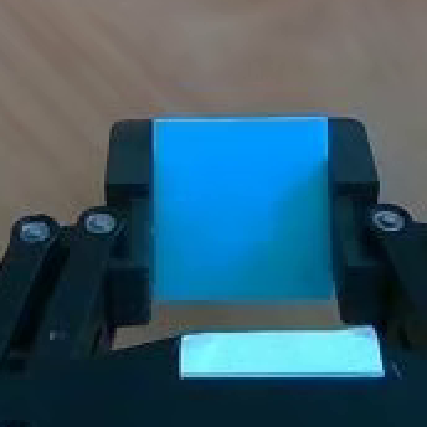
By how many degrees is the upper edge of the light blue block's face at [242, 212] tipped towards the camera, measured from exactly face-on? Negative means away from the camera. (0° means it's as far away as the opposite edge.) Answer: 1
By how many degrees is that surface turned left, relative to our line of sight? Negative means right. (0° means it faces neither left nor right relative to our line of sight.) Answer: 0
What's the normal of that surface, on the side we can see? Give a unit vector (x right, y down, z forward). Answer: x=-0.02, y=0.02, z=-1.00
